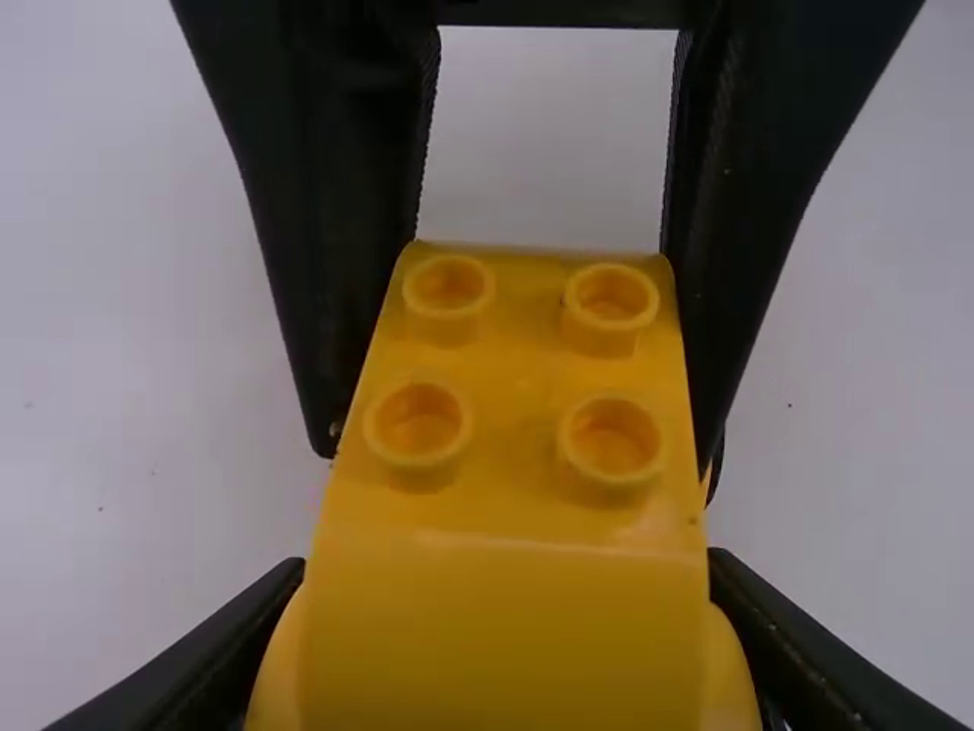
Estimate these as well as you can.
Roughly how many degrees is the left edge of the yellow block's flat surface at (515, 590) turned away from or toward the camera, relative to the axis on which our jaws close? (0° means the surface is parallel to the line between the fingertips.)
2 degrees away
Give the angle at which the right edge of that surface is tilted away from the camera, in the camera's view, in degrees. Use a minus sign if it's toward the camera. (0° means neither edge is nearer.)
-1
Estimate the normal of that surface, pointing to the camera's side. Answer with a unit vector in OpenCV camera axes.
x=-0.06, y=-0.36, z=-0.93
